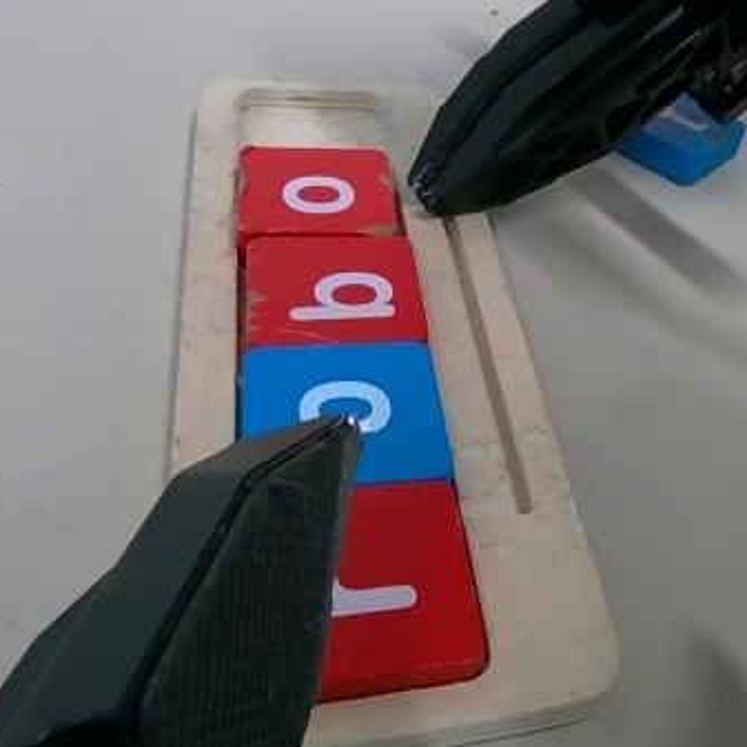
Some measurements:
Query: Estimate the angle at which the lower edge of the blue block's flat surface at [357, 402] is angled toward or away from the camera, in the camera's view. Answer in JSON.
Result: {"direction": "toward", "degrees": 42}
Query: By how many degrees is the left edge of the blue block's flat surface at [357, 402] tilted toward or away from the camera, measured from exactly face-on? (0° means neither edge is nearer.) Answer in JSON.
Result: {"direction": "toward", "degrees": 1}
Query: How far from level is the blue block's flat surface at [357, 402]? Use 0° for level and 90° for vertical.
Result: 1°
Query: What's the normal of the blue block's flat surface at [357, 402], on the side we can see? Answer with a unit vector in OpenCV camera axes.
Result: (0.03, -0.69, -0.72)
